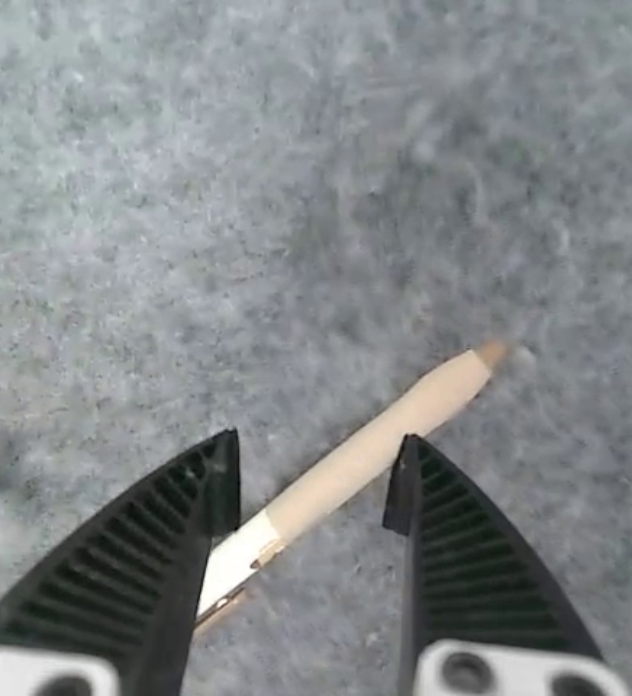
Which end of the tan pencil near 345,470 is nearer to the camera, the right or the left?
The right end.
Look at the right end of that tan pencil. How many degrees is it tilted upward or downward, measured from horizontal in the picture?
39 deg upward.
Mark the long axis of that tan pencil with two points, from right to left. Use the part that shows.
502,343 and 182,604
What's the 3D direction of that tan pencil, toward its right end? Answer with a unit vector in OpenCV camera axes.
(0.73, -0.65, -0.21)
